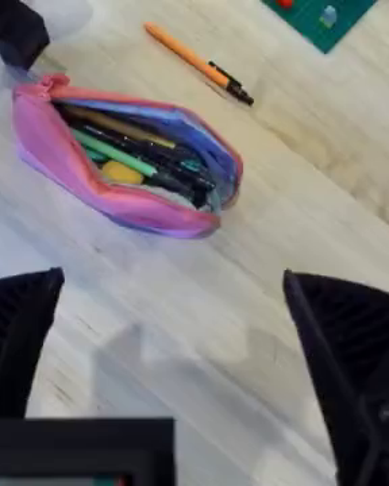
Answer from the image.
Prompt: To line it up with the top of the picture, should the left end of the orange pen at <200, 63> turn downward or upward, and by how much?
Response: Turn it down by 35°.

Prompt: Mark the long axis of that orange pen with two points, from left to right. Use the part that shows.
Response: <144, 24> and <254, 101>

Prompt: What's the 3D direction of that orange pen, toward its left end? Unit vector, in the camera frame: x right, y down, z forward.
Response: [-0.80, -0.60, 0.04]

